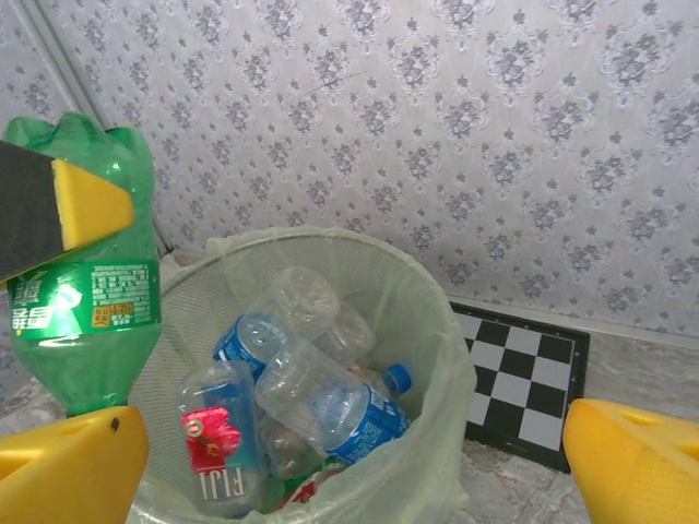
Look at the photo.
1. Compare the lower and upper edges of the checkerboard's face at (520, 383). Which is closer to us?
the lower edge
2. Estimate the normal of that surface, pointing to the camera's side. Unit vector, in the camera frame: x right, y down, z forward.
x=-0.15, y=-0.76, z=-0.63
